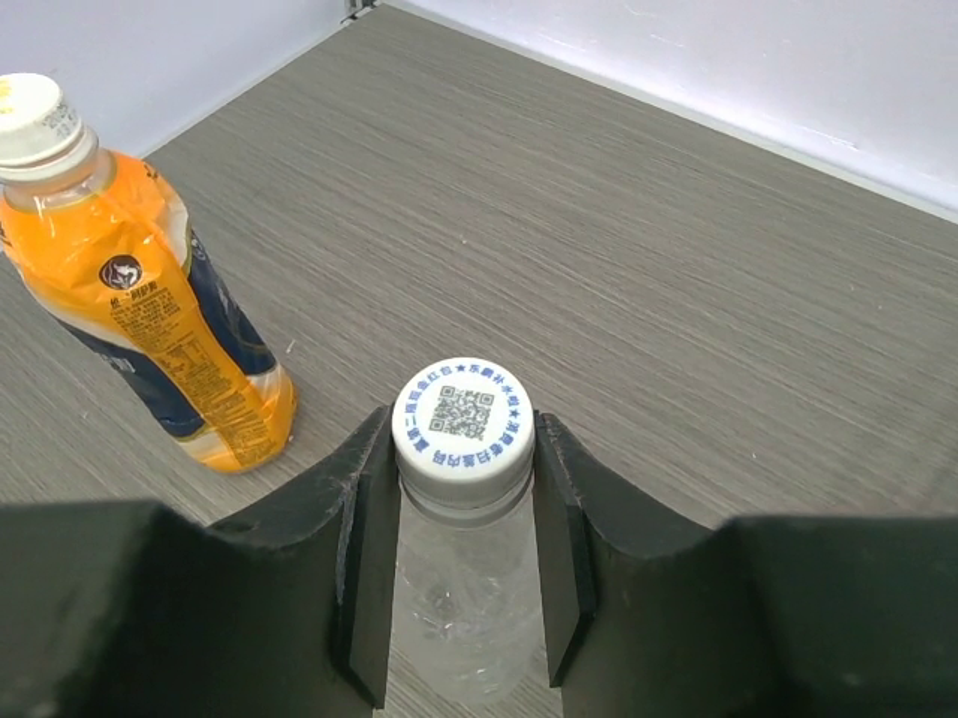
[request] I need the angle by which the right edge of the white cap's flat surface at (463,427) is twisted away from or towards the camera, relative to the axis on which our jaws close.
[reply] towards the camera by 2 degrees
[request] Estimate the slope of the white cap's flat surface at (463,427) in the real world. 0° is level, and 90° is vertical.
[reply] 2 degrees
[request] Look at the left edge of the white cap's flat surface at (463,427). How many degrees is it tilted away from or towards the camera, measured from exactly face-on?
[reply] away from the camera by 4 degrees
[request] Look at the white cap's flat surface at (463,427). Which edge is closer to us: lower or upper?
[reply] the lower edge
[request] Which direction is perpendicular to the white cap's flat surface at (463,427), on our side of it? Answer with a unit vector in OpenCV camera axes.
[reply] x=-0.03, y=-0.56, z=-0.83
